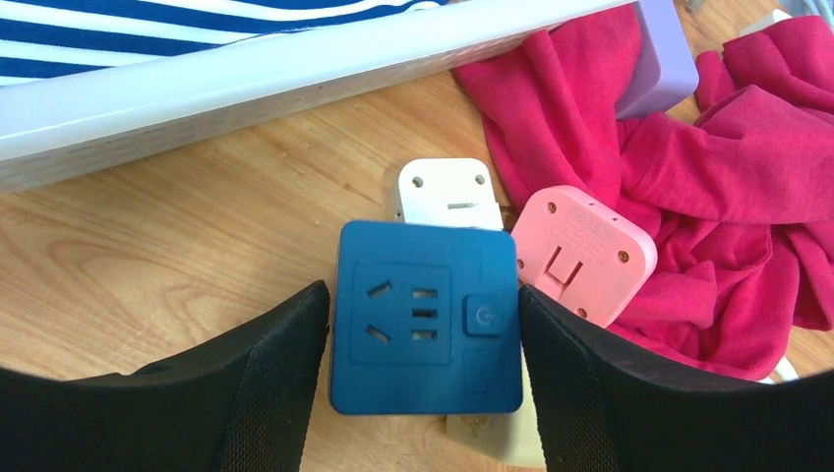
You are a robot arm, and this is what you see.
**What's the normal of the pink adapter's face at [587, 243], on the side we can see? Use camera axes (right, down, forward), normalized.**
[-0.69, 0.18, -0.70]

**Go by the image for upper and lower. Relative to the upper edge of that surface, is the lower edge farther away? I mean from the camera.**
yep

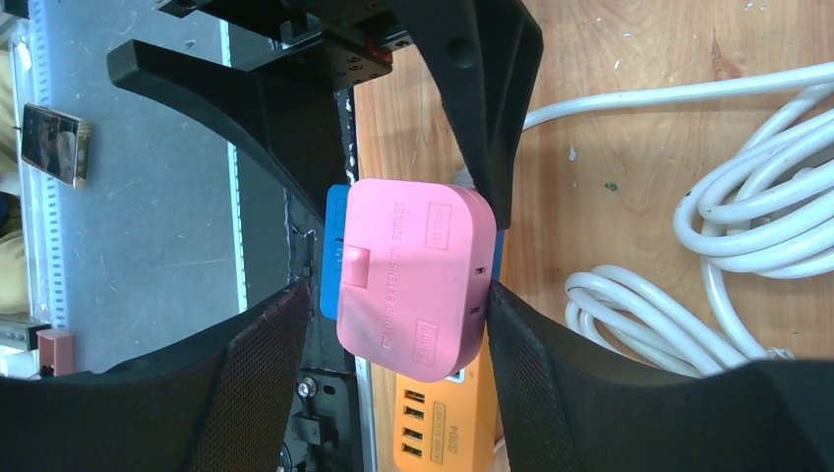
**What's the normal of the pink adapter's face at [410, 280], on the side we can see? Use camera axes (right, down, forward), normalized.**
[-0.54, 0.02, -0.84]

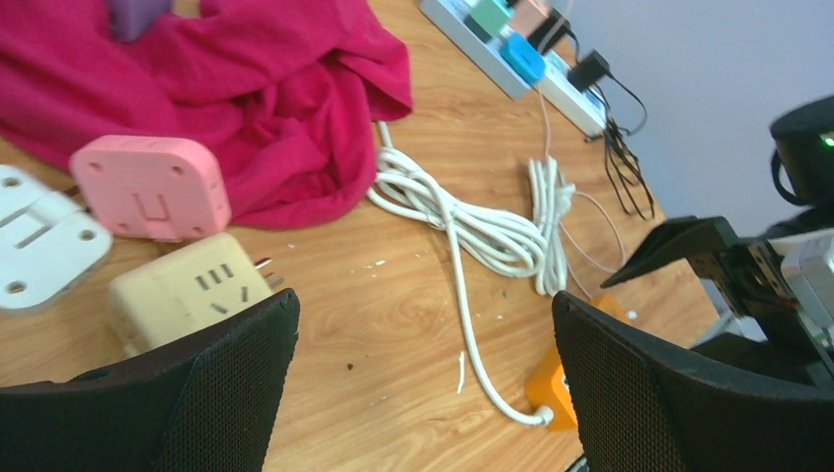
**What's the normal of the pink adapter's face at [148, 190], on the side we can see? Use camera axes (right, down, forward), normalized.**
[-0.01, 0.59, -0.81]

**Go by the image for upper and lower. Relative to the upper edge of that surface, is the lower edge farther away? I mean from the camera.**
yep

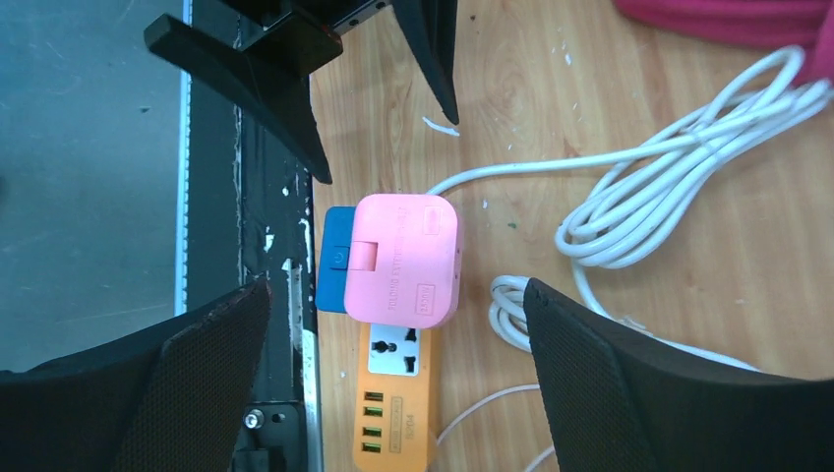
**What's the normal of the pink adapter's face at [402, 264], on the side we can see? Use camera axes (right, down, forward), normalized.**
[-0.29, -0.18, -0.94]

